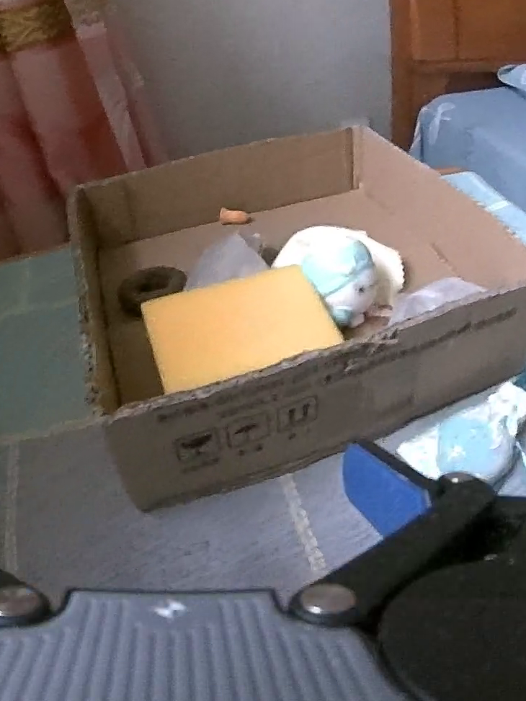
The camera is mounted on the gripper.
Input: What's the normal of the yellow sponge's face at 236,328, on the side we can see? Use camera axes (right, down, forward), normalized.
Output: (0.01, -0.61, -0.80)
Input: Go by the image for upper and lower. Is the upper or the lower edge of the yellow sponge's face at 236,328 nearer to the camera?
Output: The lower edge.
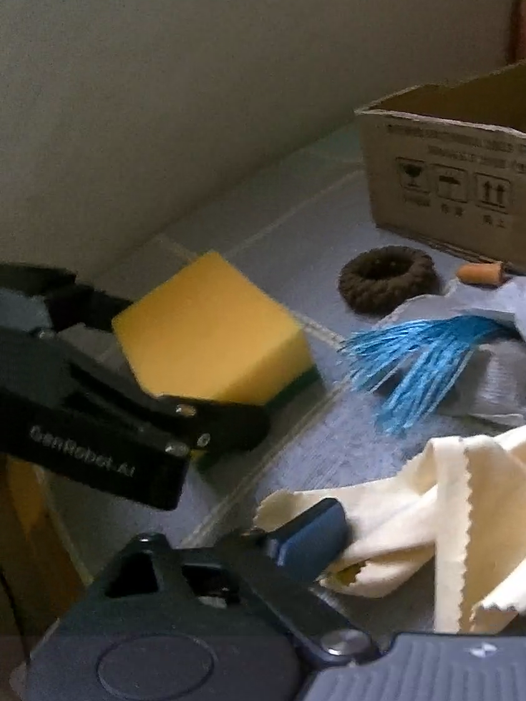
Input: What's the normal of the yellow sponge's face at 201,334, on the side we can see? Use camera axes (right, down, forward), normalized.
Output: (-0.33, -0.66, -0.68)
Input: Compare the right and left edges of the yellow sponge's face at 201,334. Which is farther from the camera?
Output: The left edge.
